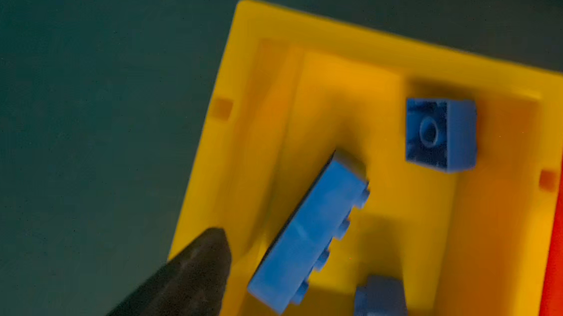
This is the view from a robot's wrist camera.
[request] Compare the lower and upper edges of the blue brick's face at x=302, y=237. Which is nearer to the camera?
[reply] upper
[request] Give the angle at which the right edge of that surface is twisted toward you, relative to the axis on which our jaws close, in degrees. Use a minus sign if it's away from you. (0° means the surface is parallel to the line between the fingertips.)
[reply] -3
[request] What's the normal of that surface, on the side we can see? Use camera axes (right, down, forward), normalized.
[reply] x=-0.24, y=0.20, z=-0.95
